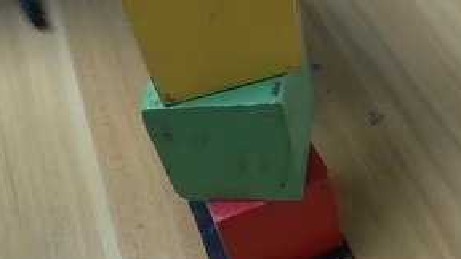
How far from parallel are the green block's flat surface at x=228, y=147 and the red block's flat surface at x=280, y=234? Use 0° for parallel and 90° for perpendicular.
25 deg
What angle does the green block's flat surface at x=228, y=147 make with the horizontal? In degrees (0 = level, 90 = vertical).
89 deg
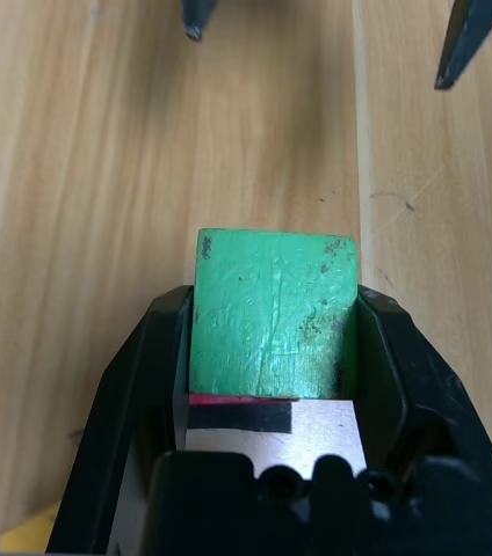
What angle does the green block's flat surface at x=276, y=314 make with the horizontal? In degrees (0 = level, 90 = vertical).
5 deg
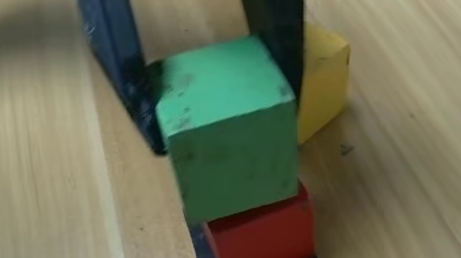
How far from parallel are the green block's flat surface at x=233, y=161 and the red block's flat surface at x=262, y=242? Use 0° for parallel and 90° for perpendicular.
2 deg
